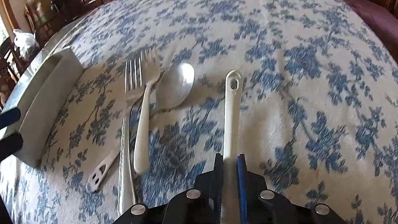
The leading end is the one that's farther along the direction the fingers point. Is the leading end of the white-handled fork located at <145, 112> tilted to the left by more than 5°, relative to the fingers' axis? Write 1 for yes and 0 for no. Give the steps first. Ends: upper <157, 50>; lower <140, 174>
Axis, lower to upper (right, down, forward): [-0.09, -0.75, 0.65]
Fingers: [0.16, -0.23, 0.96]
Result: 1
